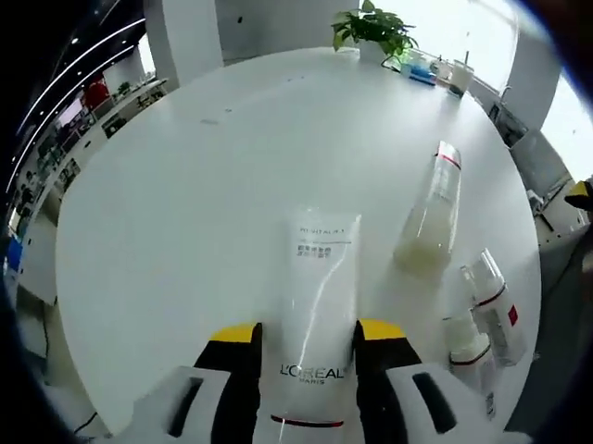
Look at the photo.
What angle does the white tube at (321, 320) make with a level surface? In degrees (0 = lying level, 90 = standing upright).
6 degrees.
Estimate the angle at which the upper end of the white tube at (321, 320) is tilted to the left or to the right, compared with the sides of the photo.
Right by 6 degrees.
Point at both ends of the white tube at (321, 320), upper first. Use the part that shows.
(329, 211) and (308, 425)
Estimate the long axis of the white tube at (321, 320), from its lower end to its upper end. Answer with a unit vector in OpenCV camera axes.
x=0.12, y=-0.89, z=0.45
